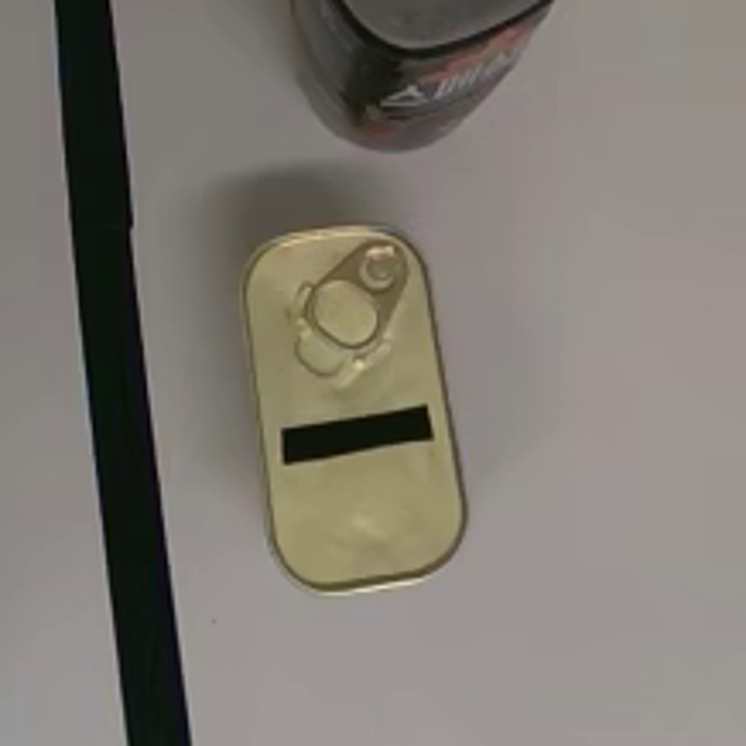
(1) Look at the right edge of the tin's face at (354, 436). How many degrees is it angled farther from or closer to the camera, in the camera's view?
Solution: farther by 4°
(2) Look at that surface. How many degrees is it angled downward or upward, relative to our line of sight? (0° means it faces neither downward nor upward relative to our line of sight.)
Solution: up by 6°
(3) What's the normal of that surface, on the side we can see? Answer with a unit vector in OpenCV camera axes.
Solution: (0.08, -0.14, -0.99)
